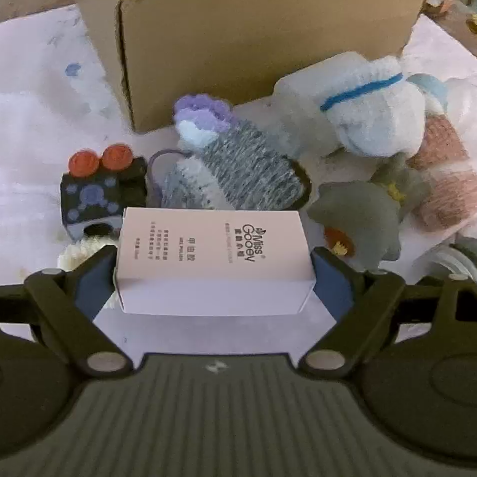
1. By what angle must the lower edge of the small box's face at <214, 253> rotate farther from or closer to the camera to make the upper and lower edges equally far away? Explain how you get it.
Normal (right, down, forward): x=0.13, y=-0.62, z=-0.77
Result: Turn it 36 deg farther from the camera.
